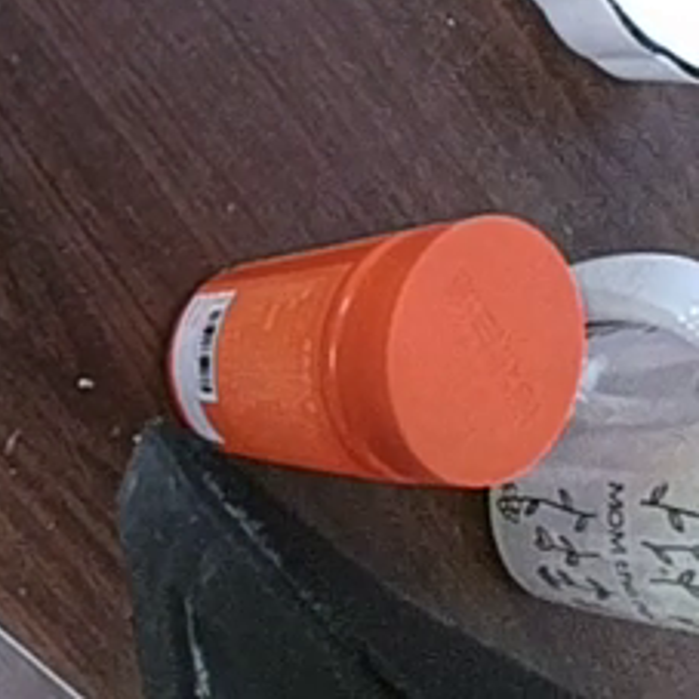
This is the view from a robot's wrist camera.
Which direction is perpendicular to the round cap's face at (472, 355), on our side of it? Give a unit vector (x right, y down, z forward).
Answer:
[0.53, -0.01, -0.85]
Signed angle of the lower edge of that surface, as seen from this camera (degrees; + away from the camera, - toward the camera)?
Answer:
-1
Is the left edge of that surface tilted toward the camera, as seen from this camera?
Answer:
yes
